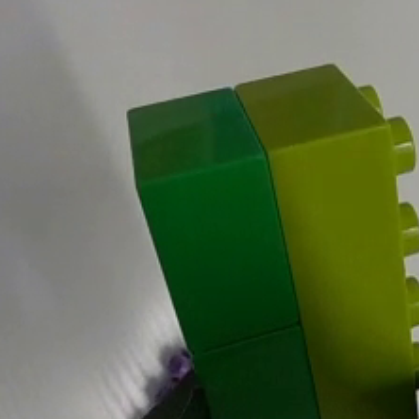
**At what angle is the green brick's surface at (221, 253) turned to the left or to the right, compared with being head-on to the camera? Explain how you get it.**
Normal (right, down, forward): x=0.12, y=0.45, z=-0.89
Result: to the right by 9°

